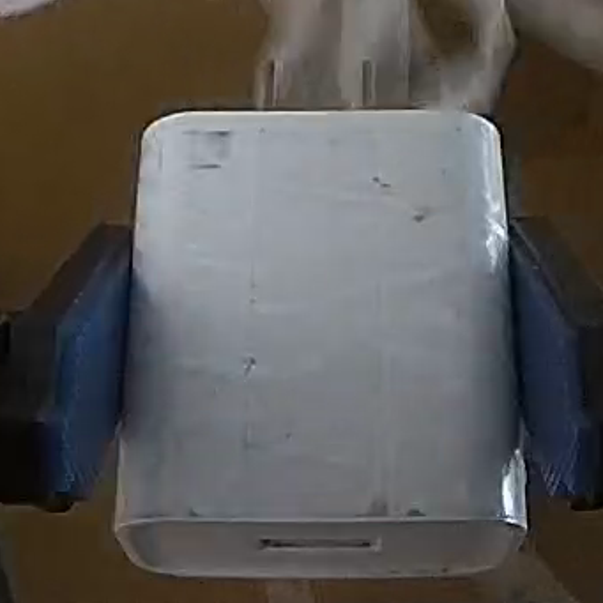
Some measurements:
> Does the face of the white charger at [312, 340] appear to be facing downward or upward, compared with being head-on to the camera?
up
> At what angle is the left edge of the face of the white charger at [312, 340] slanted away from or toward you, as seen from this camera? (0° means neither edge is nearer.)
3 deg away
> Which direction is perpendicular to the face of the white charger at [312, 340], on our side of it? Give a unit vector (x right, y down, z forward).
[-0.05, -0.38, -0.92]
